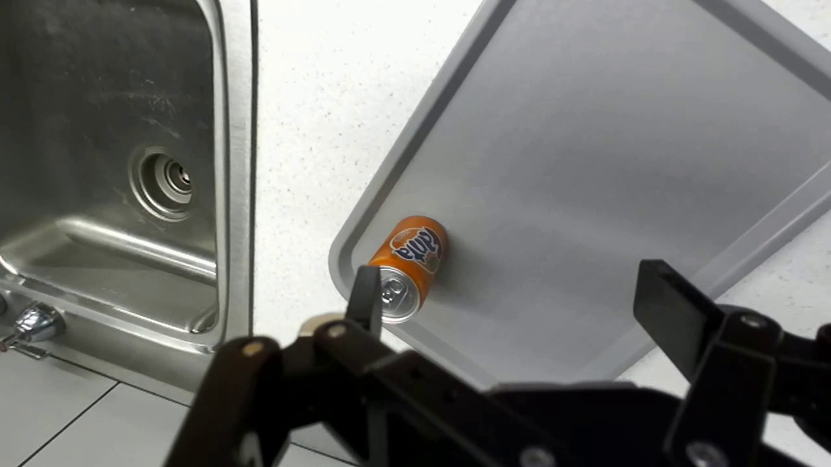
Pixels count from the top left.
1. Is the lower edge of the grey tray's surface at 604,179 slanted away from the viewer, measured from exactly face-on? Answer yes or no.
yes
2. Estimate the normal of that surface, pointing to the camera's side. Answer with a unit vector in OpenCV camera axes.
x=-0.29, y=0.36, z=-0.89
